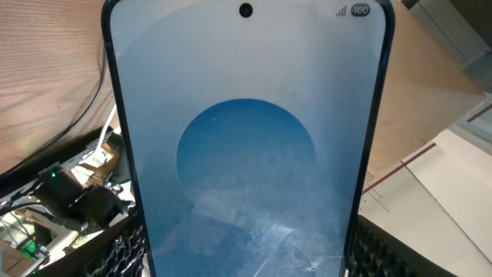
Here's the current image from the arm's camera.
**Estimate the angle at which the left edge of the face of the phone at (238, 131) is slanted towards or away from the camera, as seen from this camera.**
3 degrees away

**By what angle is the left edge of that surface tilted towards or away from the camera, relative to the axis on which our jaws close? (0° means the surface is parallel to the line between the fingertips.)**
1 degree away

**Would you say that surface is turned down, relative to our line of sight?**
yes

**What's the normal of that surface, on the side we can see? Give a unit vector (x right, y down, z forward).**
(-0.02, 0.33, -0.94)

